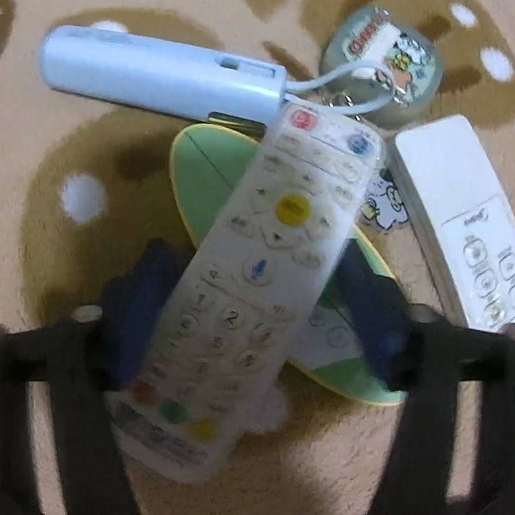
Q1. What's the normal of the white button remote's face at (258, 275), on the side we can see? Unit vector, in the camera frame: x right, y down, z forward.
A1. (0.04, -0.15, -0.99)

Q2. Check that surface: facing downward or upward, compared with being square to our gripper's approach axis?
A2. Upward.

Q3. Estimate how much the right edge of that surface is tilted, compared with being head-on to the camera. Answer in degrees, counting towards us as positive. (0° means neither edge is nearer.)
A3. -3

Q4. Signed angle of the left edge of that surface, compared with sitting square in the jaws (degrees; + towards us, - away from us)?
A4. 1

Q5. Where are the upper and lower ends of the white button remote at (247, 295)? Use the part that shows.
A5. (332, 110) and (151, 468)

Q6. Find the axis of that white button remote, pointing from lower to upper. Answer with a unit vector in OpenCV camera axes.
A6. (0.43, -0.89, 0.14)

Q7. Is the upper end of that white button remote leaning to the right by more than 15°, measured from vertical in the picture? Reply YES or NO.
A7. YES

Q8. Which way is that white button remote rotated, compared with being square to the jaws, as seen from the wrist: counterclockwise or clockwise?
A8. Clockwise.

